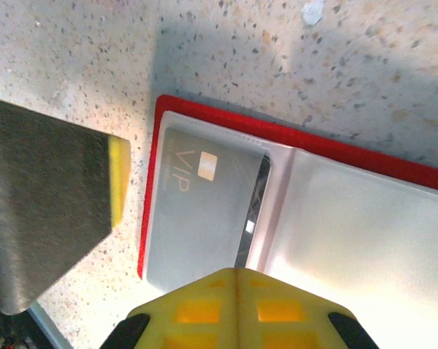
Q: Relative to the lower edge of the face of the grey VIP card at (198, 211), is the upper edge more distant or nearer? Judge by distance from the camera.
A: nearer
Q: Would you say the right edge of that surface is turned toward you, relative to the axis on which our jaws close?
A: yes
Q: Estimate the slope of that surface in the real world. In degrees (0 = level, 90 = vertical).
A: 2 deg
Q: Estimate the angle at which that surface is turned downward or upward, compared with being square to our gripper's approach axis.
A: upward by 15 deg
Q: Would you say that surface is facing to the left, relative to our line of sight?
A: yes
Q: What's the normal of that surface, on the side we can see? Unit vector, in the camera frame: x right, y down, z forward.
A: x=-0.59, y=0.16, z=-0.79
